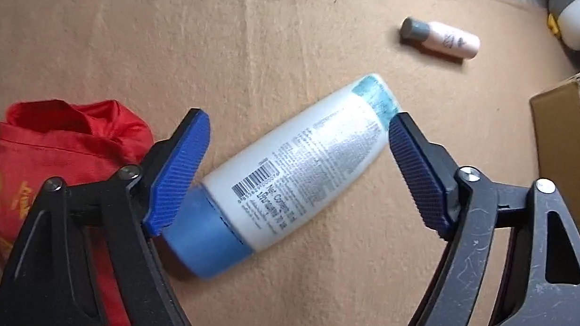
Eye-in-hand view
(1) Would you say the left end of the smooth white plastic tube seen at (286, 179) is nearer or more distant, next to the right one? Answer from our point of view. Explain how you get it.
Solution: Ends: left (173, 255); right (391, 88)
Axis, right to left (right, down, forward): x=-0.75, y=0.60, z=-0.27
Result: Nearer.
